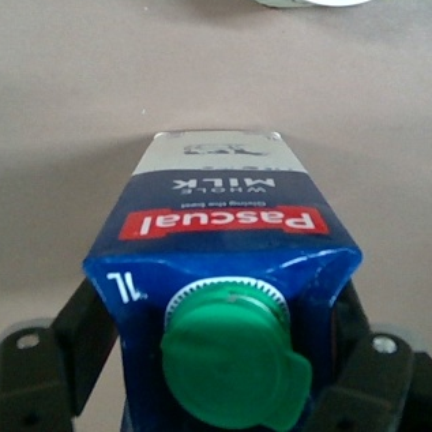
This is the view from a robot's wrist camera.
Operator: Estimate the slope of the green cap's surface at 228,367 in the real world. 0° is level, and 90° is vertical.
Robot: 12°
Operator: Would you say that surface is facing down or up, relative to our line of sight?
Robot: down
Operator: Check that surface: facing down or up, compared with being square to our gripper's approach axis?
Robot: down
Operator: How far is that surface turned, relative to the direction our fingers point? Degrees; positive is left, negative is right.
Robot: 0
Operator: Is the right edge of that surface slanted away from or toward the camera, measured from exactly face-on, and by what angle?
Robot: toward by 3°
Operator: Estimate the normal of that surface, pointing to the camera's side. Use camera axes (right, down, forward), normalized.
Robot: (-0.07, 0.41, -0.91)
